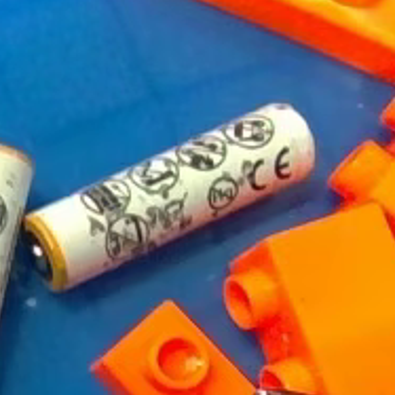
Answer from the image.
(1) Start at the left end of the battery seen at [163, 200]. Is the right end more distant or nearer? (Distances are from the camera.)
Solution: More distant.
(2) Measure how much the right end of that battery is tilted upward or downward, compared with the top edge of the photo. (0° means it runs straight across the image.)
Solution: Upward by 25°.
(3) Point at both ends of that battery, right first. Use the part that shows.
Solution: [311, 131] and [33, 260]
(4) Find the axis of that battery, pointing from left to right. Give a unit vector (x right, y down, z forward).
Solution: [0.78, -0.36, 0.51]
